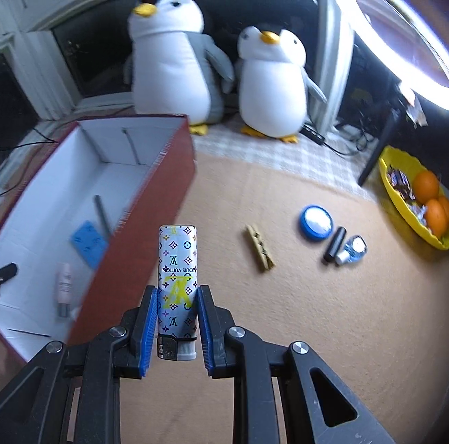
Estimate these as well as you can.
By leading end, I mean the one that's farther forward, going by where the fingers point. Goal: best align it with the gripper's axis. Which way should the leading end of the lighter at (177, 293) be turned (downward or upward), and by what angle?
Turn it 60° downward.
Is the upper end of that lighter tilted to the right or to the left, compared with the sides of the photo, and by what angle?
1° to the right.
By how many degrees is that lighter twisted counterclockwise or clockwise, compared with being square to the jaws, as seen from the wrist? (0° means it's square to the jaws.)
1° clockwise.
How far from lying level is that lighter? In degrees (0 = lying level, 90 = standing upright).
12°.
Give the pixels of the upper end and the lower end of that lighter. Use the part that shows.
(178, 225) and (176, 360)
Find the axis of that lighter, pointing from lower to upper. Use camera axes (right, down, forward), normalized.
[-0.05, -0.95, 0.32]
